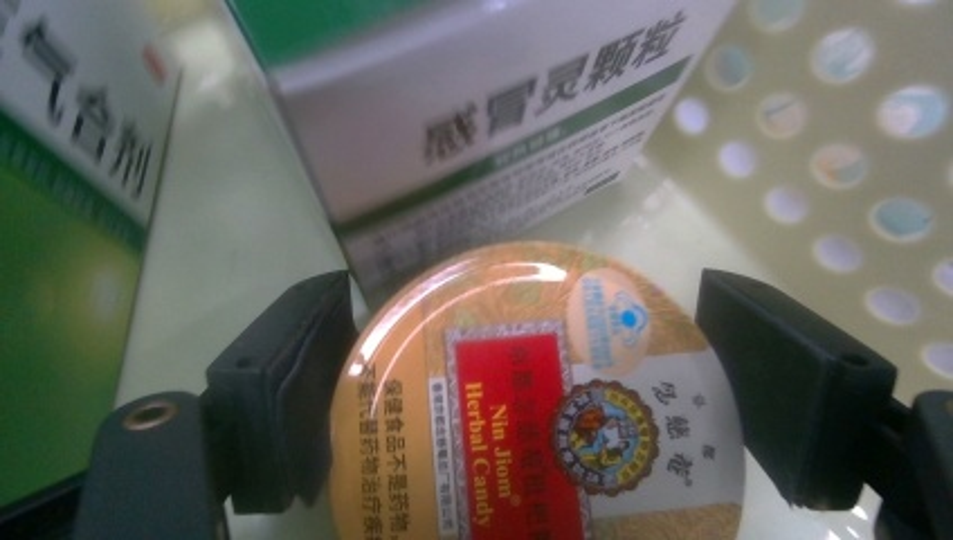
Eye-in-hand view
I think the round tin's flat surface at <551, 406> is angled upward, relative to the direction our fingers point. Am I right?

yes

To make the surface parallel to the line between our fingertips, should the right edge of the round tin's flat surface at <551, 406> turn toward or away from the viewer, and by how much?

turn it 2 degrees toward the viewer

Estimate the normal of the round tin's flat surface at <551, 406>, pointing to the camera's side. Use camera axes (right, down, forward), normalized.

[0.03, -0.24, -0.97]

